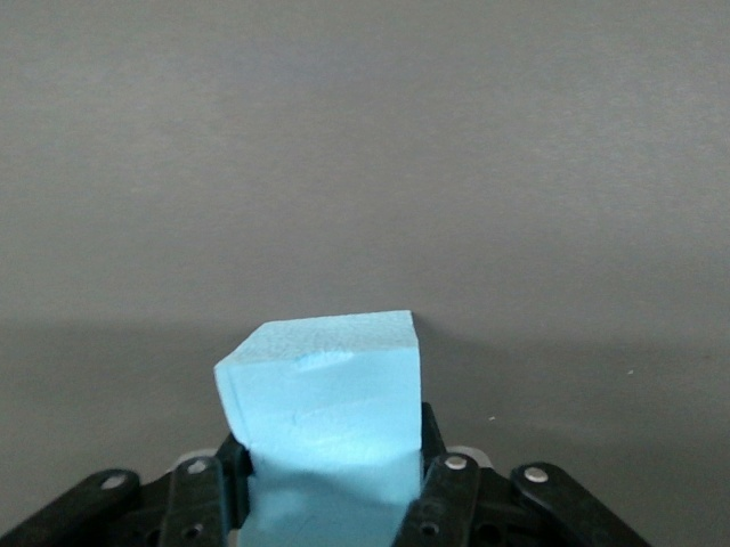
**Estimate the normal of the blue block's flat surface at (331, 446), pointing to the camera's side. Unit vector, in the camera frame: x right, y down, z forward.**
[0.04, 0.13, -0.99]

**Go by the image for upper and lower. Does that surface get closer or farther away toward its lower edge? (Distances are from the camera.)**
farther away

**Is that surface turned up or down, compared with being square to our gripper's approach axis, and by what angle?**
down by 3 degrees

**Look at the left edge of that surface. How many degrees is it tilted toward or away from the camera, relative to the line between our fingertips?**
toward by 3 degrees

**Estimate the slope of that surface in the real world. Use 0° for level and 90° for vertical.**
6 degrees

